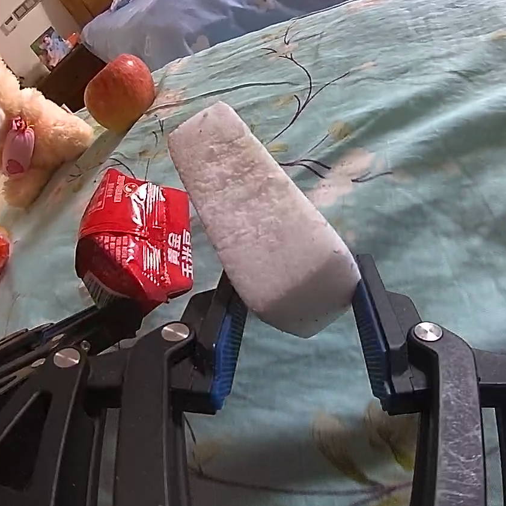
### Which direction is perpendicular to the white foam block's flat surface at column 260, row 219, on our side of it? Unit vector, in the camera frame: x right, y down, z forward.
x=-0.37, y=-0.38, z=-0.85

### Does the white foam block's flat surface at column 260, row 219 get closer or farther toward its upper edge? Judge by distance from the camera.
farther

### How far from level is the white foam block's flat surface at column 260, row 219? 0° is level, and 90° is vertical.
13 deg

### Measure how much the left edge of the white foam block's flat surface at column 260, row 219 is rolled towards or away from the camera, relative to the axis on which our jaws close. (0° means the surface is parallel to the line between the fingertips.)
away by 16 deg

